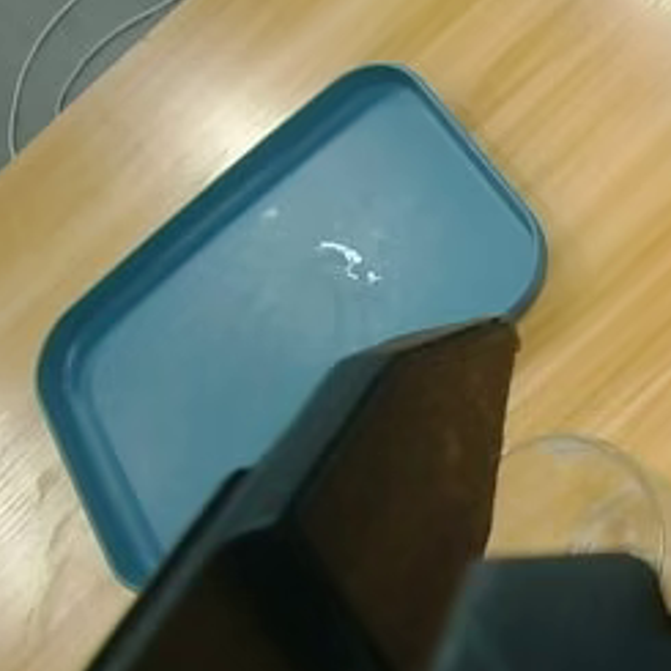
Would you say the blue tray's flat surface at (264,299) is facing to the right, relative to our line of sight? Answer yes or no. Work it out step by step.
Normal (right, down, forward): x=-0.64, y=-0.29, z=-0.71
Result: No.

